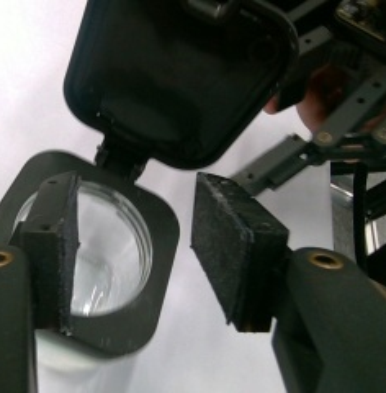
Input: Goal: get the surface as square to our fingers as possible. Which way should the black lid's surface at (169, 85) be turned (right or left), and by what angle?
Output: turn it right by 21 deg
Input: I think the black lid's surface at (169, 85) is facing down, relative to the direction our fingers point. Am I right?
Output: yep
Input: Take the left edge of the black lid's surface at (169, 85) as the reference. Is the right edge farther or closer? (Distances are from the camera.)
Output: closer
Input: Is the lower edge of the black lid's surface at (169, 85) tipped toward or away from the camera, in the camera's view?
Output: away from the camera
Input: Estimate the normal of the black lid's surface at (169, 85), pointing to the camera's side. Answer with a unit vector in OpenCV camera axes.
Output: (-0.15, 0.69, -0.71)
